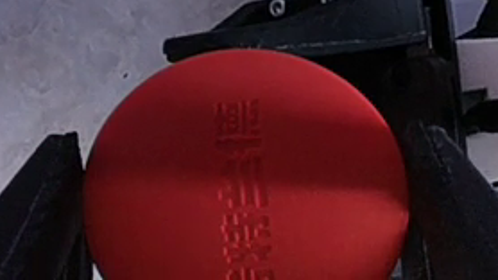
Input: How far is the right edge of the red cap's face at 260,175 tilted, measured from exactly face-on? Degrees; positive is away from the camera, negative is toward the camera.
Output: 0
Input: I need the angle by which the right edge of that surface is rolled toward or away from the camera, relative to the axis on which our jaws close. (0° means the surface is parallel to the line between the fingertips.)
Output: 1 degree toward the camera
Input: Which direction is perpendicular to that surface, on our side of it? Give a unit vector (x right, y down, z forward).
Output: x=-0.02, y=-0.02, z=-1.00
